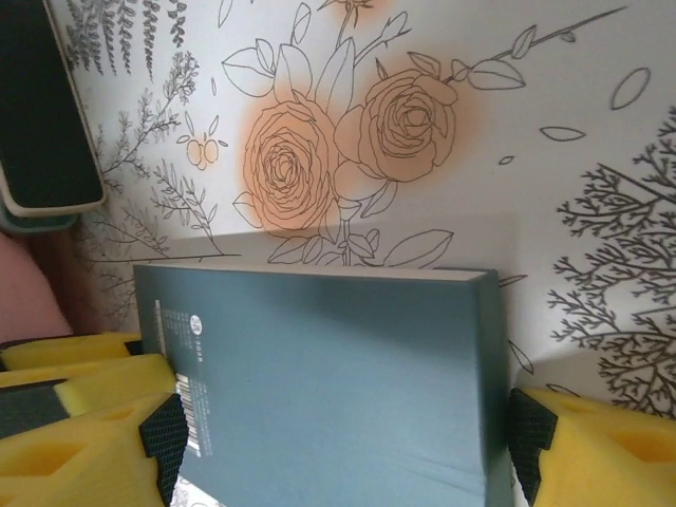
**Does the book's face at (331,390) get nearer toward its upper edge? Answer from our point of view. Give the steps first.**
Normal (right, down, forward): [-0.63, 0.14, -0.76]
Result: Yes.

